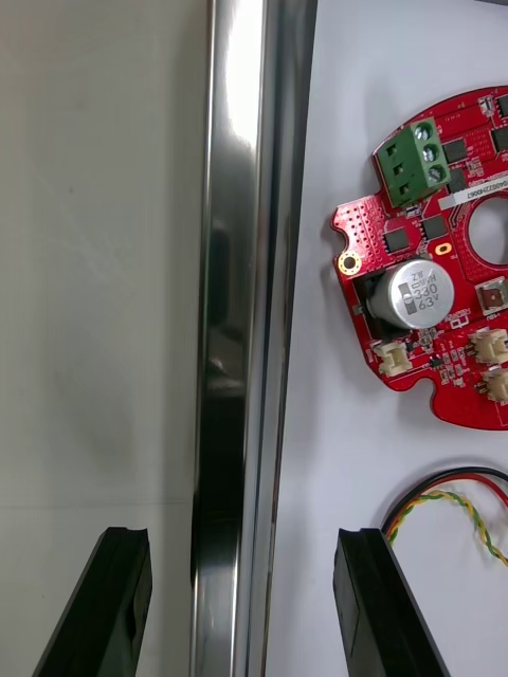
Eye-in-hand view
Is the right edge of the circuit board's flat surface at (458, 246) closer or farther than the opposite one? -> Farther
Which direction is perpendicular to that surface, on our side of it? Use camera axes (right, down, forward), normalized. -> x=0.07, y=0.04, z=-1.00
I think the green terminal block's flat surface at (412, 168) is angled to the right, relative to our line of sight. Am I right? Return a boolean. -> False
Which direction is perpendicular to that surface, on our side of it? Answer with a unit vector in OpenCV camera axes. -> x=-0.90, y=0.32, z=-0.31
